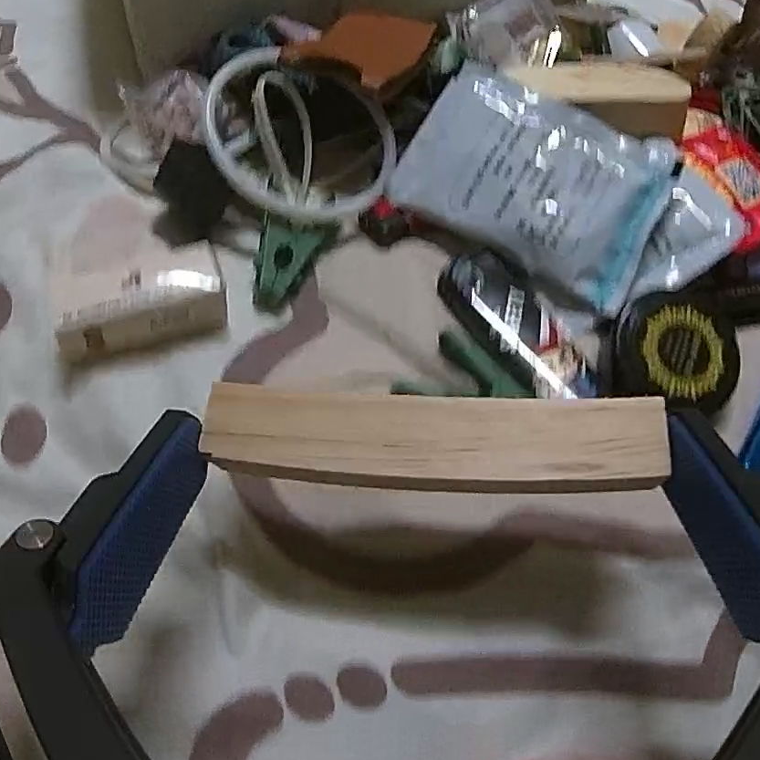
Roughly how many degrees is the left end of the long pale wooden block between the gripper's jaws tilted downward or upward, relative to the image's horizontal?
2 degrees up.
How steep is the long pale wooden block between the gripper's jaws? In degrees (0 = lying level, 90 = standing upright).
9 degrees.
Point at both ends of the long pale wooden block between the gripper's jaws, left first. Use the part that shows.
column 202, row 427 and column 670, row 443
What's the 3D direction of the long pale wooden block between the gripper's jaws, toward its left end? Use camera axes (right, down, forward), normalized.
x=-0.99, y=-0.04, z=0.16
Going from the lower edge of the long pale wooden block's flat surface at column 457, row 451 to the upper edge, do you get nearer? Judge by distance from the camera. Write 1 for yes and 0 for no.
0
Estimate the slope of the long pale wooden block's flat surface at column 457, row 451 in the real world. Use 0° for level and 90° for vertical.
11 degrees.
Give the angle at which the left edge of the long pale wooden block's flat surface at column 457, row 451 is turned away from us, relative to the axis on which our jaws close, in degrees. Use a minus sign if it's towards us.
4
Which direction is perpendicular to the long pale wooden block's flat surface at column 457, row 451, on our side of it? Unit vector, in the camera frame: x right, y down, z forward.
x=-0.13, y=-0.40, z=-0.90
